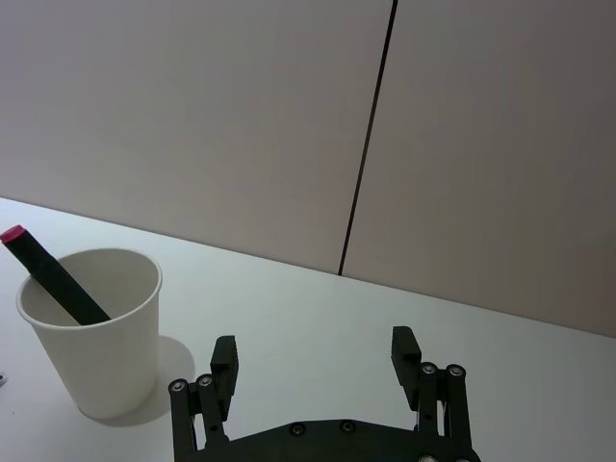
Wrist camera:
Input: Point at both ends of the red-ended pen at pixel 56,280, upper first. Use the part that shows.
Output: 8,230 and 100,327
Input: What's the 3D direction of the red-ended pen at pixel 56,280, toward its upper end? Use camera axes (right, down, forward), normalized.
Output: (-0.38, -0.79, -0.47)
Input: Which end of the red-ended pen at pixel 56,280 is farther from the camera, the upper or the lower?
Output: Lower.
